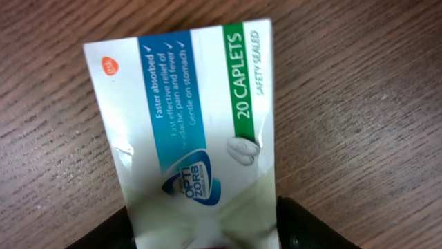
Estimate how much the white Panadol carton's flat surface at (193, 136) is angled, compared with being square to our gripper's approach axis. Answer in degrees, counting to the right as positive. 2
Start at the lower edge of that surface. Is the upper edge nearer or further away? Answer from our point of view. nearer
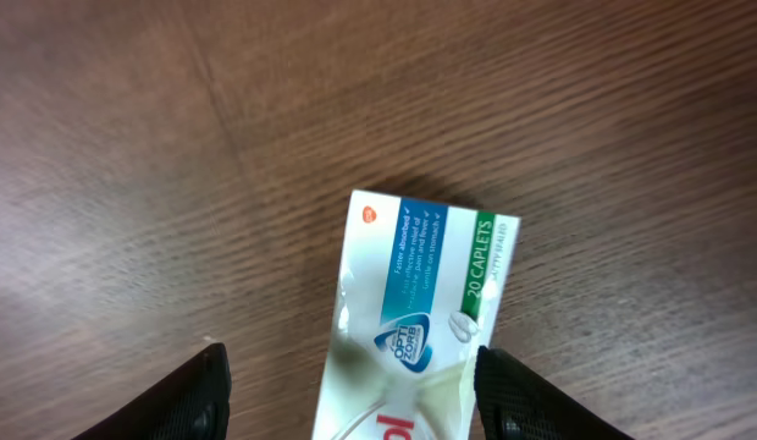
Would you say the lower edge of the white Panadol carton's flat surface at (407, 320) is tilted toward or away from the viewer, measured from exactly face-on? away
